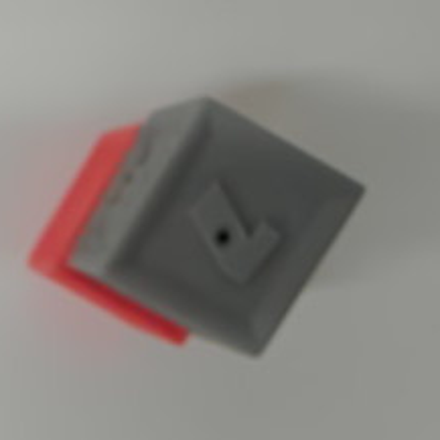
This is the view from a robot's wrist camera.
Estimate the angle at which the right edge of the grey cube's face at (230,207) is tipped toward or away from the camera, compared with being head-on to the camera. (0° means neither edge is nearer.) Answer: 20 degrees away
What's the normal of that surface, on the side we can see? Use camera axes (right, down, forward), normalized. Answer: x=0.34, y=0.01, z=-0.94
